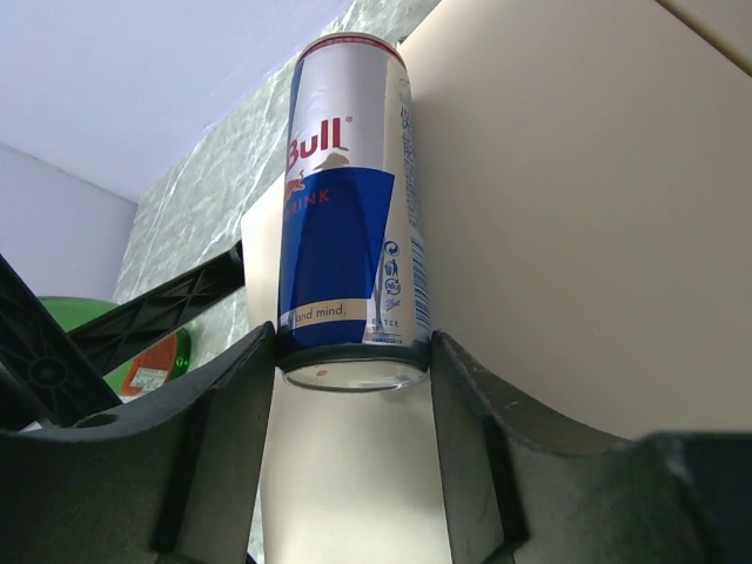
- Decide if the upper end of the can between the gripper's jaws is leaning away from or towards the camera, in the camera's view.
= away
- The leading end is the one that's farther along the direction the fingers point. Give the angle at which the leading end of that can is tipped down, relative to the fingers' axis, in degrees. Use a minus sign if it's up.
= -17
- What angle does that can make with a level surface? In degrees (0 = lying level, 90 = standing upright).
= 2°
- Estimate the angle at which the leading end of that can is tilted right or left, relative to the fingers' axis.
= left by 2°
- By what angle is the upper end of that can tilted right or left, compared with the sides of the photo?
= 0°
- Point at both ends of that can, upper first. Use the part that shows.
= x=353, y=33 and x=354, y=391
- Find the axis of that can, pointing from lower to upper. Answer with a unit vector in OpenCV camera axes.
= x=-0.02, y=-0.92, z=0.39
